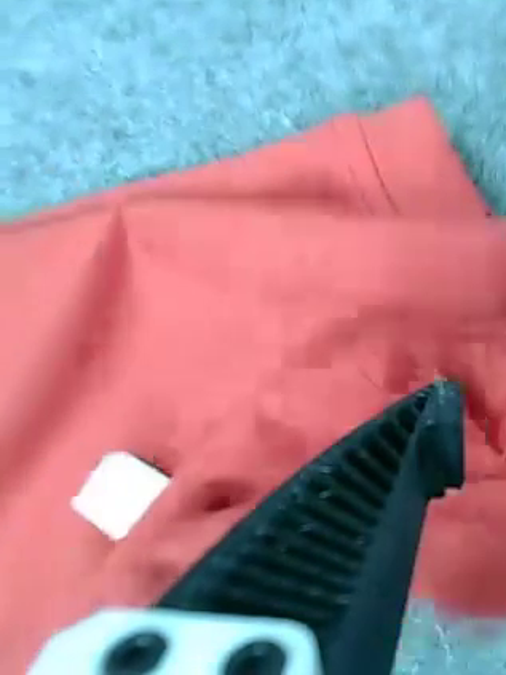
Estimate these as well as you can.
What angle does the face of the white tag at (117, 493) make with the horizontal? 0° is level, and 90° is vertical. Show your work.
Normal (right, down, forward): (-0.15, -0.02, -0.99)
Up: (-0.09, -0.01, -1.00)
Result: 3°.
